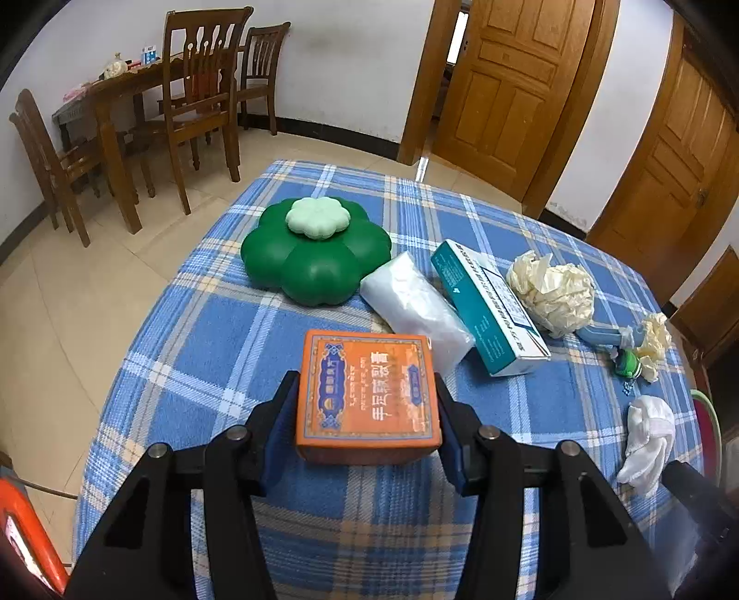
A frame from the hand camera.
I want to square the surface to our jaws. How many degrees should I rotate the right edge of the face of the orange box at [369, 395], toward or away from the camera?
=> turn it 1 deg toward the camera
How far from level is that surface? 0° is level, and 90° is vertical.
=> 7 deg
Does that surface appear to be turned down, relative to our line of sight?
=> no
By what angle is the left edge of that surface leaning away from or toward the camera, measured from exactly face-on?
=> 2 deg toward the camera
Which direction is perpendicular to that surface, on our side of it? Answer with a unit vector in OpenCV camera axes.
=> [0.04, -0.61, -0.79]
